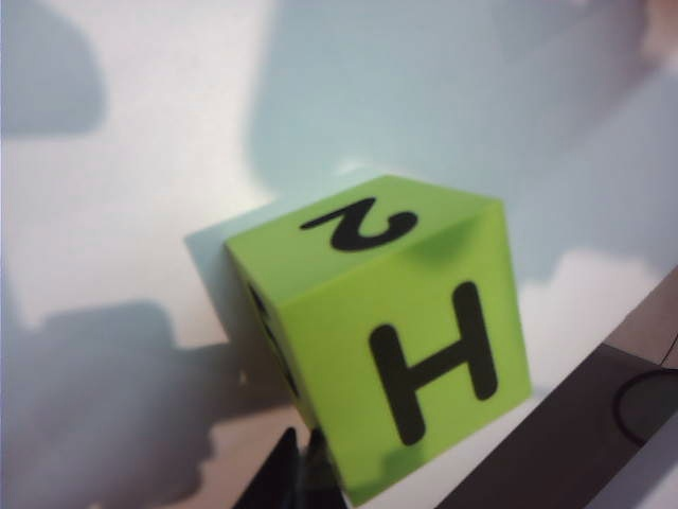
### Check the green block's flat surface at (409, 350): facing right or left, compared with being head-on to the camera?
right

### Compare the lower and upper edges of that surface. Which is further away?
the lower edge

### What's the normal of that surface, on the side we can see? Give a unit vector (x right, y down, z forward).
x=0.37, y=0.25, z=-0.89

